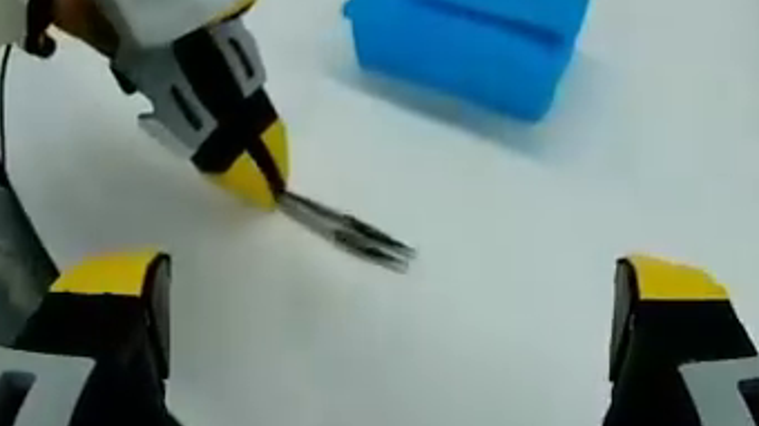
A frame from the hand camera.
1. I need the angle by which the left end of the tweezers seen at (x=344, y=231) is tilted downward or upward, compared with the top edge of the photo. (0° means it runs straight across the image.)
26° up
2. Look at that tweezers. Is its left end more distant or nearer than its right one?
more distant
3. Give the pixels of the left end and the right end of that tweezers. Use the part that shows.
(x=279, y=197) and (x=411, y=262)
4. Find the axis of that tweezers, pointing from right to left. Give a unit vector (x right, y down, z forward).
[-0.87, -0.40, 0.30]
